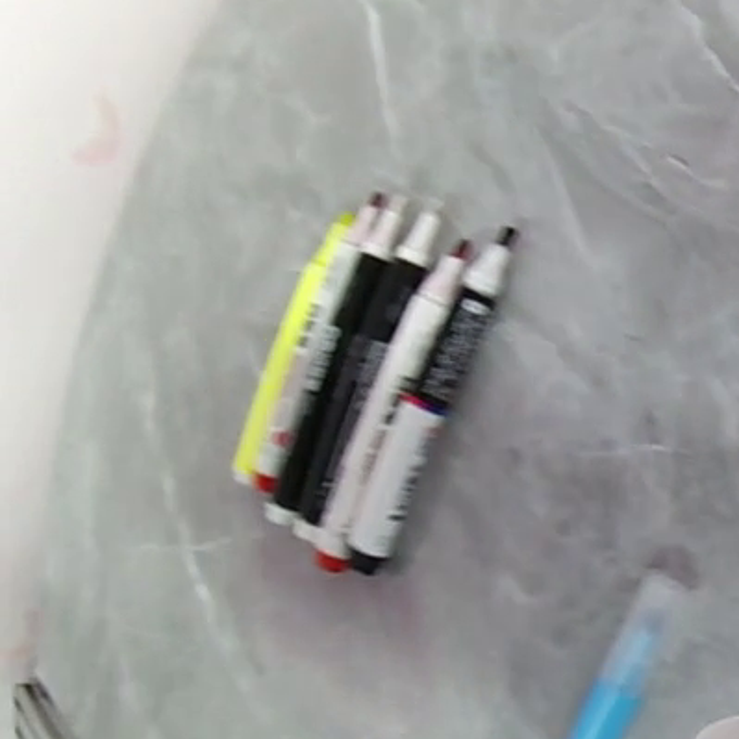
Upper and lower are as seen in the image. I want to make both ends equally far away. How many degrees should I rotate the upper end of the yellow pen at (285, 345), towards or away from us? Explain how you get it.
Ends: upper (343, 212); lower (238, 482)
Axis, lower to upper (right, down, forward): (0.37, -0.93, -0.06)
Result: turn it away from us by 4 deg
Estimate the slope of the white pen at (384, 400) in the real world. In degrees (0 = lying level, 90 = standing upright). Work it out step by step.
Ends: upper (464, 240); lower (318, 566)
Axis, lower to upper (right, down, forward): (0.42, -0.90, -0.09)
Up: (-0.70, -0.22, -0.68)
Result: 2 deg
